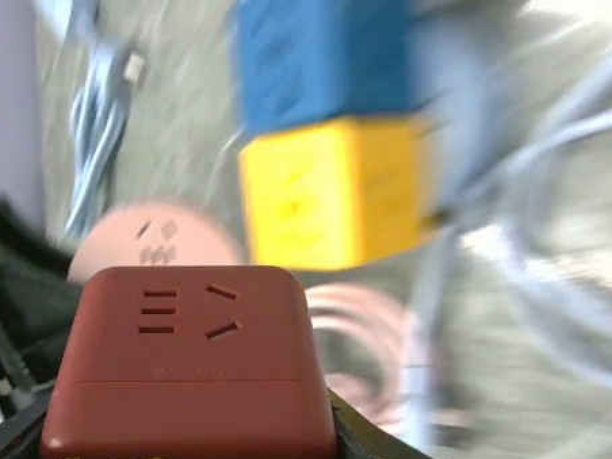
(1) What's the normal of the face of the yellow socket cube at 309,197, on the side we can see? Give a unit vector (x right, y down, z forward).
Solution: x=-0.66, y=0.16, z=-0.73
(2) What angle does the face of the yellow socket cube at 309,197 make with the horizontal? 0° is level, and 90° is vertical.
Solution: 2 deg
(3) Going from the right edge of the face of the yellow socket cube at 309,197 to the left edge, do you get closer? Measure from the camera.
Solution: no
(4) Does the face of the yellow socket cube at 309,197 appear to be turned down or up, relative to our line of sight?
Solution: down
